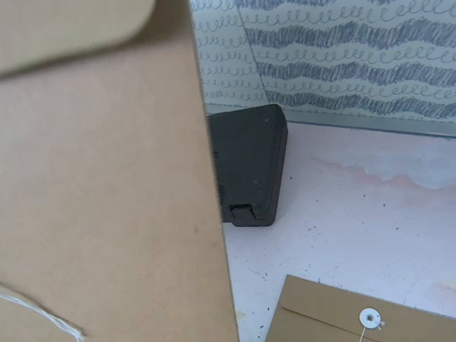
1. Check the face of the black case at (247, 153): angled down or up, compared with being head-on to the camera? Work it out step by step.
Normal (right, down, forward): x=-0.39, y=-0.60, z=-0.70
Result: Up
